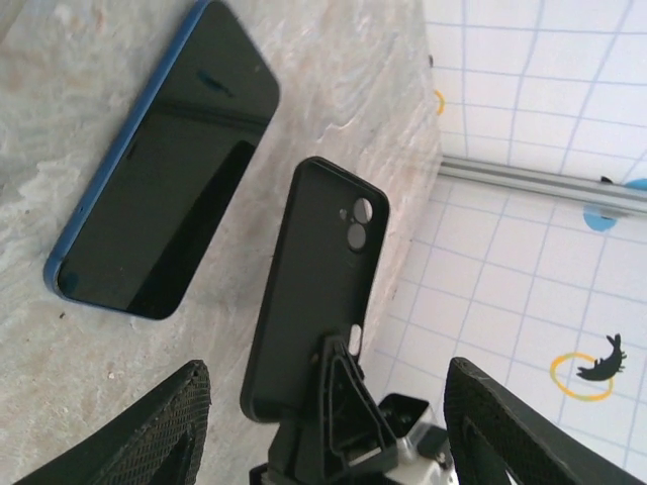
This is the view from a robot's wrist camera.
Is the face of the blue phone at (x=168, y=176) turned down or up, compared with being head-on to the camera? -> down
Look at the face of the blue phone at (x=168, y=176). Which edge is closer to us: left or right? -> the left edge
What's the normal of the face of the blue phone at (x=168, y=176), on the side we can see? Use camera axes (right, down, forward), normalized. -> [0.85, 0.28, -0.44]
